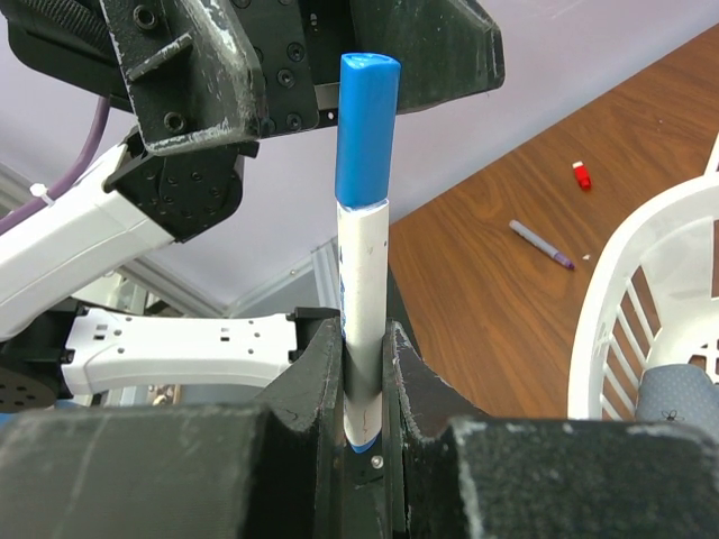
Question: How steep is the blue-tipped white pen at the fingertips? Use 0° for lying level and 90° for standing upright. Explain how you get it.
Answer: Ends: upper (360,54); lower (365,451)
Axis, lower to upper (right, down, forward): [-0.02, -0.85, -0.53]
Up: [-0.53, -0.53, -0.66]
Result: 54°

